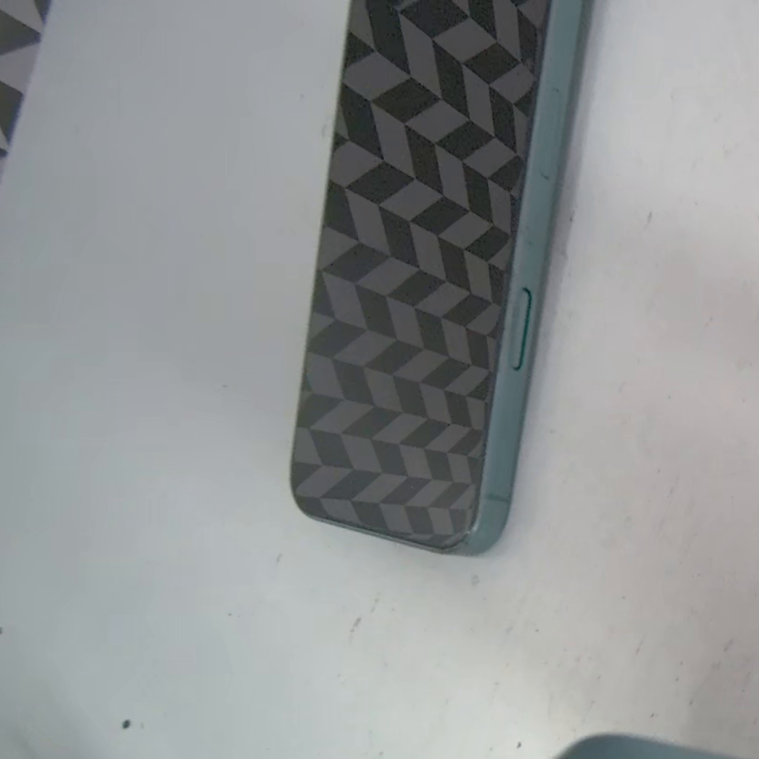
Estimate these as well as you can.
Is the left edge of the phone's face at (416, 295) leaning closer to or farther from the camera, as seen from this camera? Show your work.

Normal (right, down, forward): (-0.76, -0.20, -0.61)
Result: Farther.

